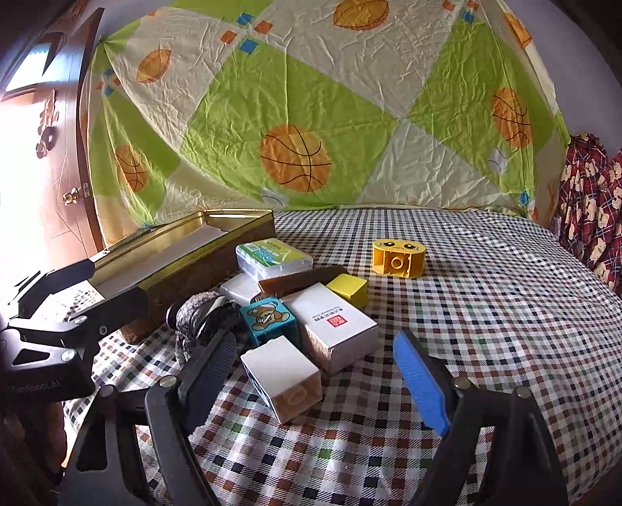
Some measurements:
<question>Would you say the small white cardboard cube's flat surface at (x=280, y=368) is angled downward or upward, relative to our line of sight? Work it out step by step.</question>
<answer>Normal (right, down, forward): x=-0.07, y=-0.92, z=-0.39
Result: Up</answer>
